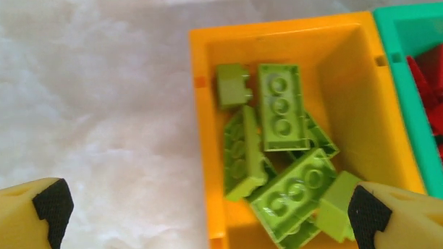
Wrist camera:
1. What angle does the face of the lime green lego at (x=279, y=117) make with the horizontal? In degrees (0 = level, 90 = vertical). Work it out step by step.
Normal (right, down, forward): [0.10, -0.16, -0.98]
Up: [0.06, -0.13, -0.99]
Result: 3°
